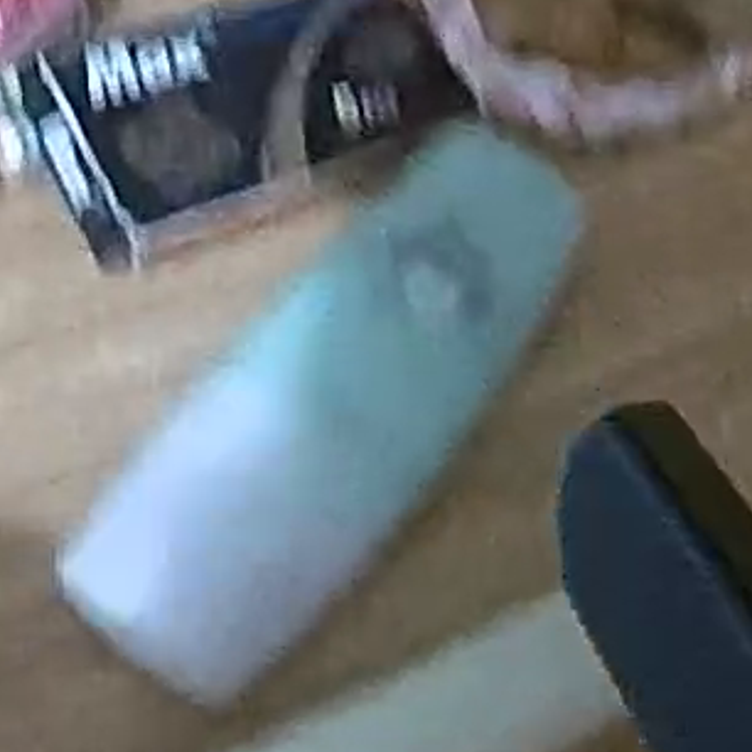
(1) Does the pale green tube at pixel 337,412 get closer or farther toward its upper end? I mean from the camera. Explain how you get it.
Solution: Ends: upper 540,155; lower 122,658
Axis, lower to upper (right, down, forward): x=0.55, y=-0.68, z=0.49
Result: farther
